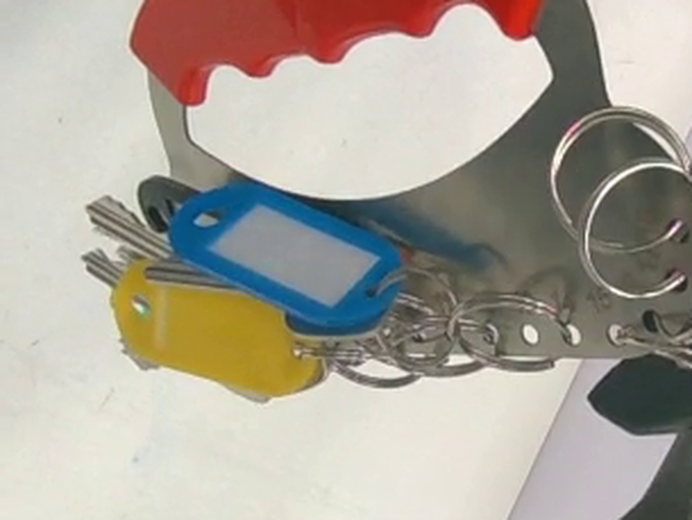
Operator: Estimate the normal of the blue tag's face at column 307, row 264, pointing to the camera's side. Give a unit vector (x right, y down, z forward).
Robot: [-0.40, -0.24, -0.89]
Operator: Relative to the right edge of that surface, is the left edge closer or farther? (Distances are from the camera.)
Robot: farther
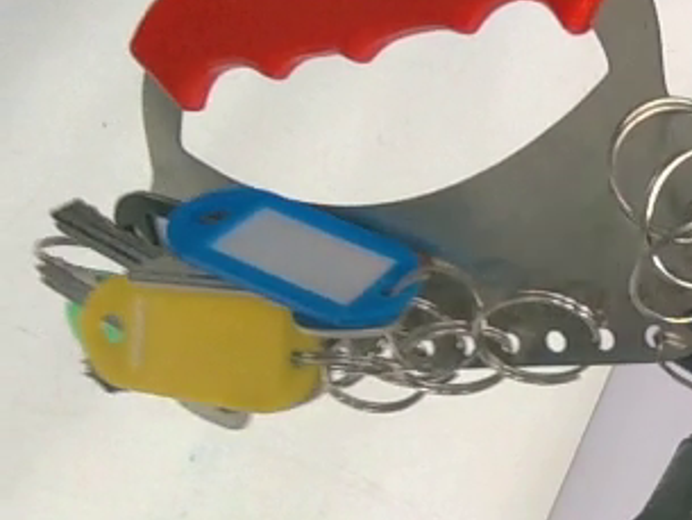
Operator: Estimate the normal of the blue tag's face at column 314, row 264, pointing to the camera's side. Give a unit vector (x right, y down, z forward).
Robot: [-0.22, -0.39, -0.89]
